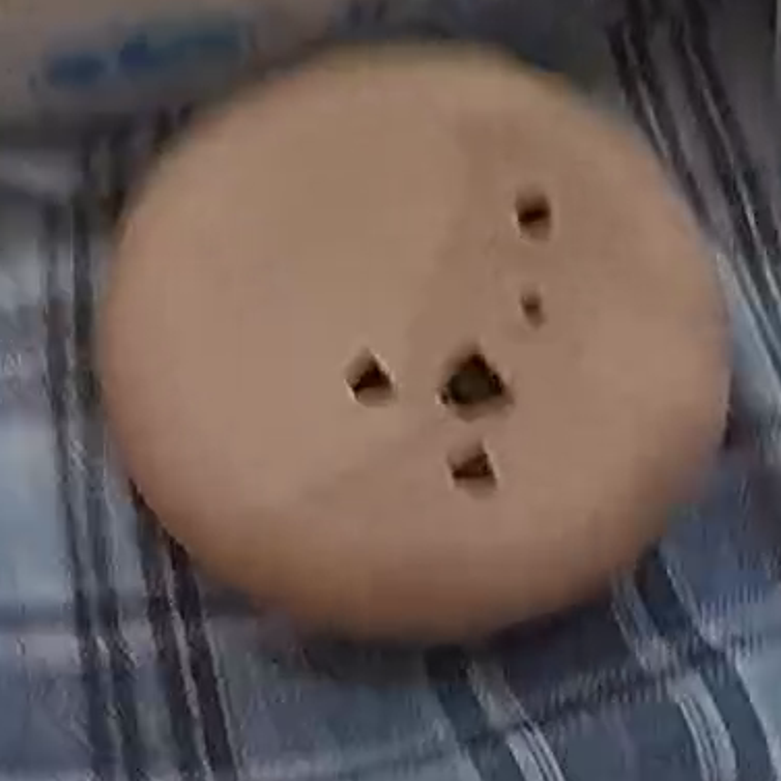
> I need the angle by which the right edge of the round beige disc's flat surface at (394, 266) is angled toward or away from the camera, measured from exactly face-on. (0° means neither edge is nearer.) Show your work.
Normal (right, down, forward): x=0.15, y=-0.25, z=-0.96
Result: 9 degrees away from the camera
